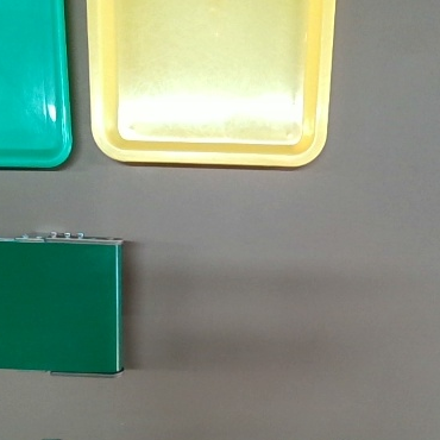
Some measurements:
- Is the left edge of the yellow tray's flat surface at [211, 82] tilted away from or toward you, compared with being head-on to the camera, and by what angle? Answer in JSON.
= {"direction": "away", "degrees": 2}
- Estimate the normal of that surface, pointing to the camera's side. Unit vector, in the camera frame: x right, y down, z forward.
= x=-0.01, y=0.09, z=-1.00
